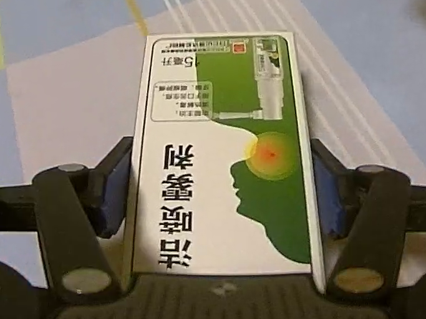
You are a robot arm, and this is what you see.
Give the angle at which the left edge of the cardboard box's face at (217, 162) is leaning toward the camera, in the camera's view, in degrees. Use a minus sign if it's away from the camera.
-1

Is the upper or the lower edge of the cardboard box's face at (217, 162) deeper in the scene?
upper

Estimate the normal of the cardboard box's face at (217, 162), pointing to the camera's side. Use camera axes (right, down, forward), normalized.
x=-0.03, y=-0.46, z=-0.89

